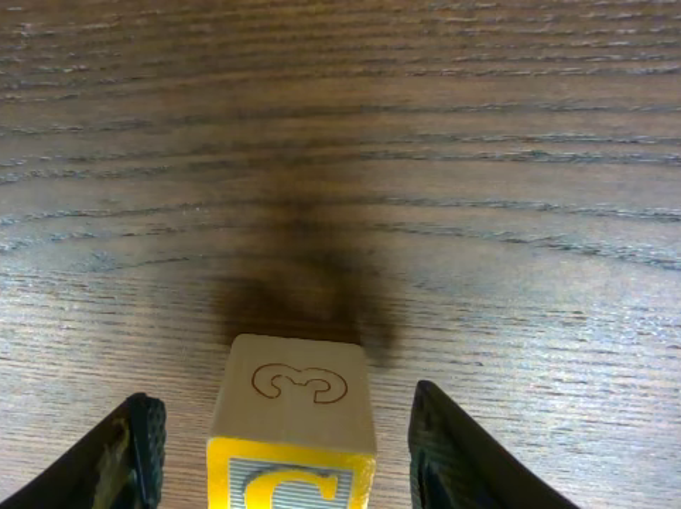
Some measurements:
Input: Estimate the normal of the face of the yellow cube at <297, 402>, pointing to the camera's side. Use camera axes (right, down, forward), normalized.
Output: [0.08, -0.86, -0.50]
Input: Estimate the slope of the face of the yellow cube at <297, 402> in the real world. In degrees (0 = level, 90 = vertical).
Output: 85°
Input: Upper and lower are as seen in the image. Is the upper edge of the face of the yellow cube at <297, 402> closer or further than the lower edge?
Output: Further
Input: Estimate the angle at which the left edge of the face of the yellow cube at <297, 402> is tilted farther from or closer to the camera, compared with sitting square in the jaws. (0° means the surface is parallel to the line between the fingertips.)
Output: 0°
